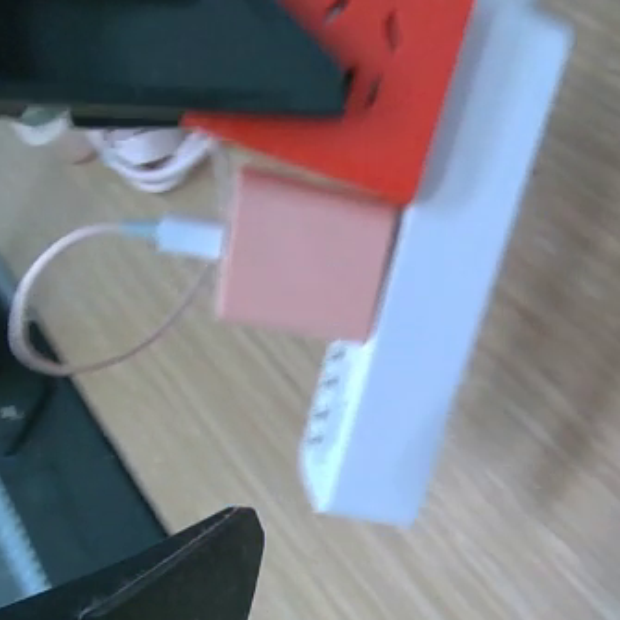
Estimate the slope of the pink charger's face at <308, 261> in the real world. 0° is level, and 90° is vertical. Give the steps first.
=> Normal (right, down, forward): [0.11, 0.26, -0.96]
Up: [-0.69, -0.24, -0.69]
Result: 58 degrees
